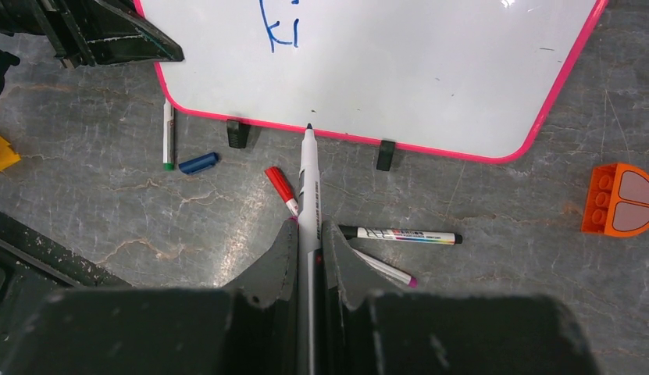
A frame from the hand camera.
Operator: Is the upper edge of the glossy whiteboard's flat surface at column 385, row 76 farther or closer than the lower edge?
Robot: Closer
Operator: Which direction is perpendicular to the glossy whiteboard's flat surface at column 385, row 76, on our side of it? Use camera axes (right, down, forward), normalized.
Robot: x=-0.25, y=0.64, z=-0.73
